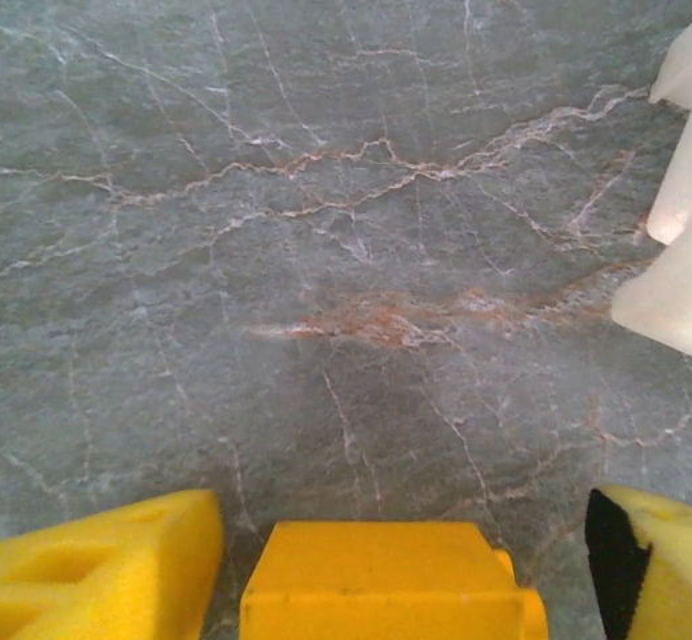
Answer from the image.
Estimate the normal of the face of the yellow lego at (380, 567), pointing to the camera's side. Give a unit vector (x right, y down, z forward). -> [0.03, -1.00, 0.08]
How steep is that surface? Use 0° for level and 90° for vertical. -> 89 degrees
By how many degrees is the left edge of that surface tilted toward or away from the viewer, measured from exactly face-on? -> 3 degrees toward
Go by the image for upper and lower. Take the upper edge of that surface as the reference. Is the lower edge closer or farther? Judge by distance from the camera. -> Closer
